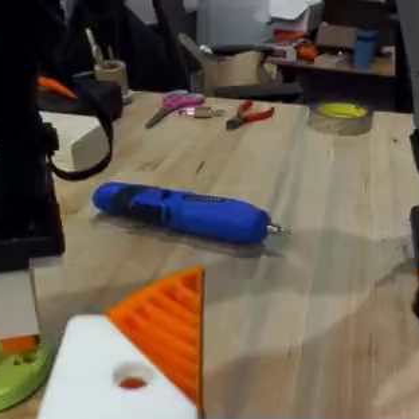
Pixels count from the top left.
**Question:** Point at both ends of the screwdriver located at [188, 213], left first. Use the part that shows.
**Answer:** [93, 194] and [282, 232]

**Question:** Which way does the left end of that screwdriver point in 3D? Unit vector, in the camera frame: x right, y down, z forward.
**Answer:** (-0.92, -0.18, 0.36)

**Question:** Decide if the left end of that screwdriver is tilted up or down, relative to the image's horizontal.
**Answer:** up

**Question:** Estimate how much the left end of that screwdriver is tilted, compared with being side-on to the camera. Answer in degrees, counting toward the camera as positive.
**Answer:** -24

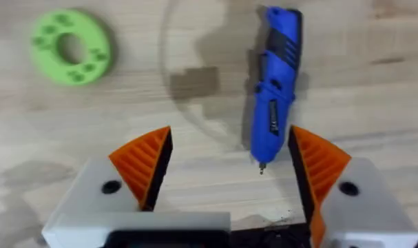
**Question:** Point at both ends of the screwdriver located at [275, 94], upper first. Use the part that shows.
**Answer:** [289, 7] and [263, 174]

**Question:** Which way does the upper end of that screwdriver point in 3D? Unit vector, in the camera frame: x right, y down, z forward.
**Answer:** (0.08, -0.95, -0.29)

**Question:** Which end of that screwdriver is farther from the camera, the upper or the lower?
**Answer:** lower

